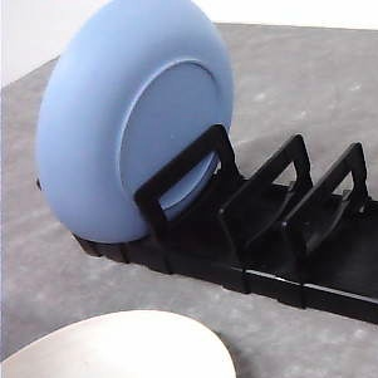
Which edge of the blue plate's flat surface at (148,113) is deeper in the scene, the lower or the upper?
the lower edge
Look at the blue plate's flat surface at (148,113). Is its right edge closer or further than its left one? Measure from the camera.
further
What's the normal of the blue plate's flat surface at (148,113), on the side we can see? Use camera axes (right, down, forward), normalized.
[0.76, 0.44, -0.49]
